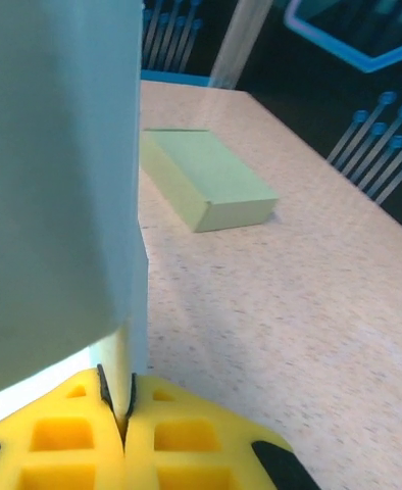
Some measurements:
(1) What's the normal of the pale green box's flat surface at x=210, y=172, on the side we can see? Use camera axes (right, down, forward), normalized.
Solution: [0.37, -0.70, -0.61]
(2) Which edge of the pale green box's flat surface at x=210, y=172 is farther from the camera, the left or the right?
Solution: Right
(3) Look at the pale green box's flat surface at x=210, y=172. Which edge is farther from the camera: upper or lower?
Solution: Upper
